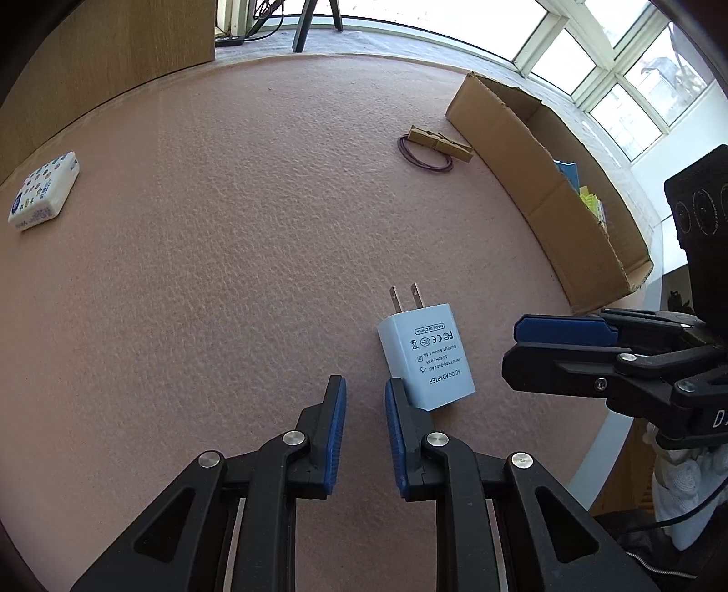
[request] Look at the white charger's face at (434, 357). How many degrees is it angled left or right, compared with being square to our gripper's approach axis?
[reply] Right by 14 degrees.
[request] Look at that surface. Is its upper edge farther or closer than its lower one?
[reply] Farther.
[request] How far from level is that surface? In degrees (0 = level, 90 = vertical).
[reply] 3 degrees.
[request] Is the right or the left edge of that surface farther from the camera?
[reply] Right.
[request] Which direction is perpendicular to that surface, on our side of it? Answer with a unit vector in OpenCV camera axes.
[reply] (0.20, -0.36, -0.91)
